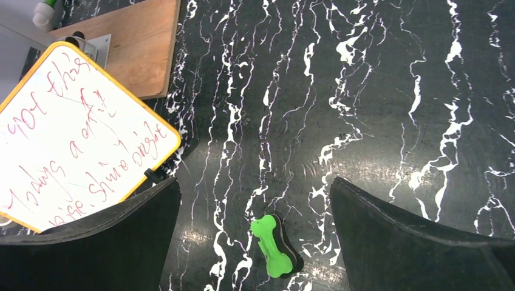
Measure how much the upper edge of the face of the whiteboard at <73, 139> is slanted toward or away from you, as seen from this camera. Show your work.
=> Normal (right, down, forward): [0.17, 0.40, -0.90]
Result: Toward me by 25°
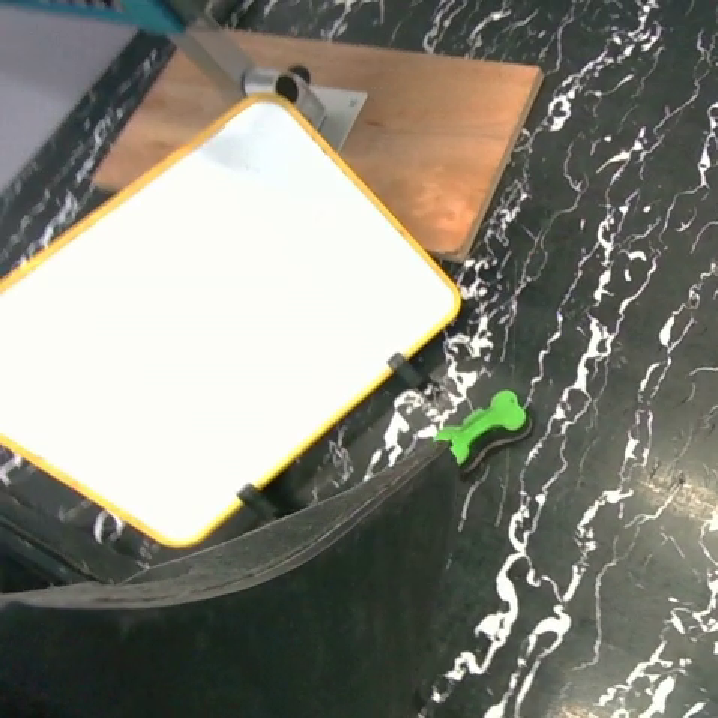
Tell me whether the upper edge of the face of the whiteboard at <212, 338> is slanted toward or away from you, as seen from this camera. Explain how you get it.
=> Normal (right, down, forward): [0.05, 0.25, -0.97]
Result: Toward me
